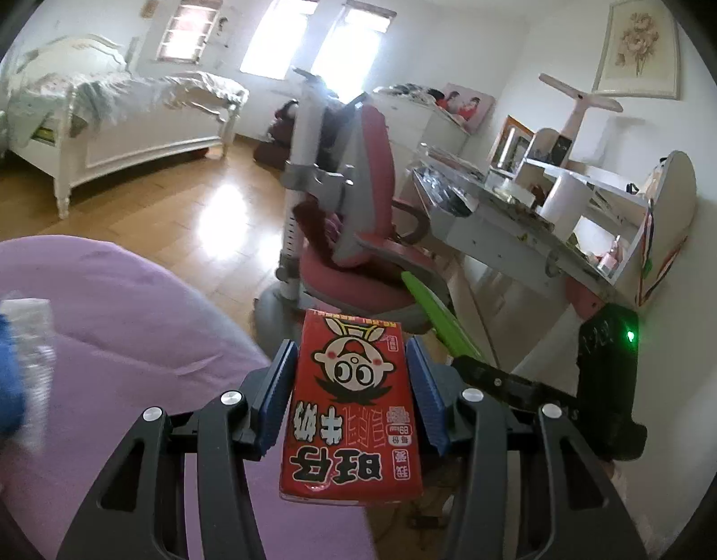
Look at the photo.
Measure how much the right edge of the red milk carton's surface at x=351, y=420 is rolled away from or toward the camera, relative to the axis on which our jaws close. 7° away
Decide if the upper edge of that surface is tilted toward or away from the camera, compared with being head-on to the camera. away
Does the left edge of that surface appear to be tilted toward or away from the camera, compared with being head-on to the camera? toward
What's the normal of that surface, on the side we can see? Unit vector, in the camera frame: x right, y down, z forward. (0.15, -0.74, -0.66)
